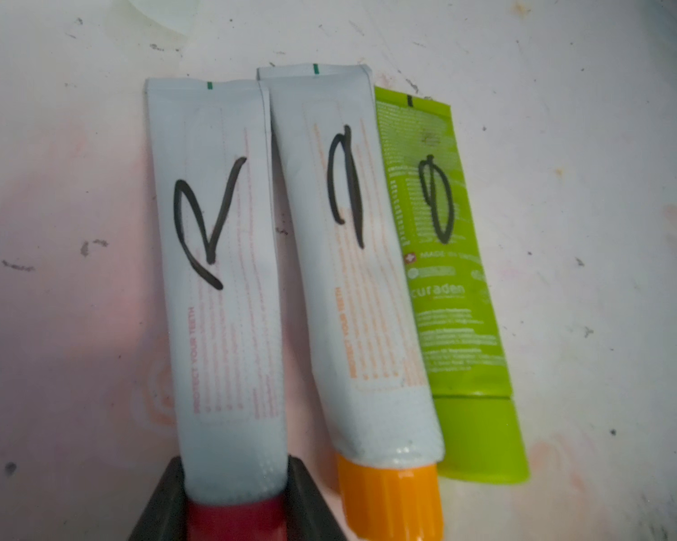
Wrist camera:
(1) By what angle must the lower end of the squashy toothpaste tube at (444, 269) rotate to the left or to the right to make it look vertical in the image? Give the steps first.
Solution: Ends: lower (487, 483); upper (404, 73)
Result: Turn it to the left by 11°.
